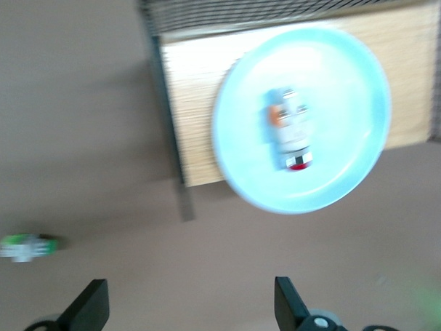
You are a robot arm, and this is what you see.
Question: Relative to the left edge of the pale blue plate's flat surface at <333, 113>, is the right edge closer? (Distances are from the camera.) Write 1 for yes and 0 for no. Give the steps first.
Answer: Normal (right, down, forward): x=0.18, y=0.24, z=-0.95
Result: 0

